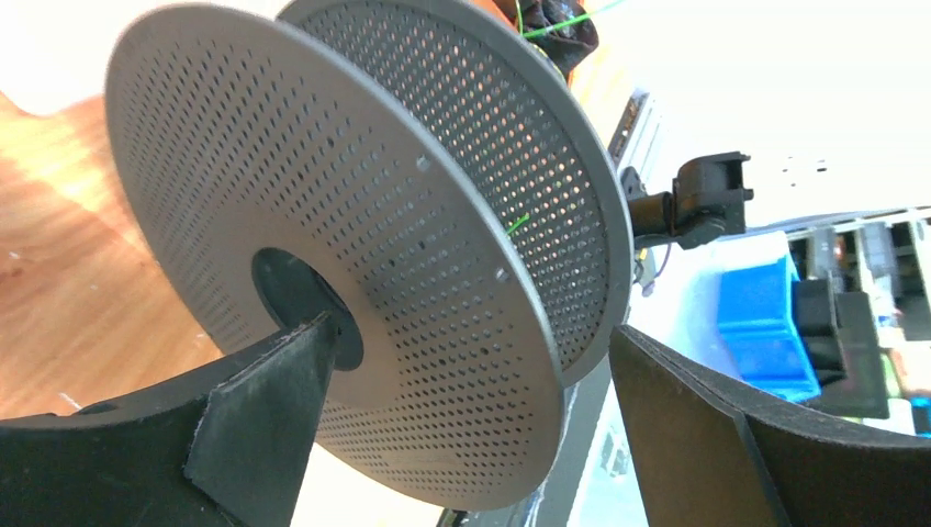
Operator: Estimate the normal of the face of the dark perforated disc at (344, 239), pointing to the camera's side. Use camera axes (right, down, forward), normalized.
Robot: x=-0.52, y=0.52, z=-0.68
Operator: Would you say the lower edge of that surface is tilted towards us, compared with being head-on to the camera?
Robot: No
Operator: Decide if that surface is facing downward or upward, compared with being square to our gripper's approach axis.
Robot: Upward
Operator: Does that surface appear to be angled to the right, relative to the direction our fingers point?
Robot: No
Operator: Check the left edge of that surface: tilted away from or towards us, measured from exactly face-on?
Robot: Away from us
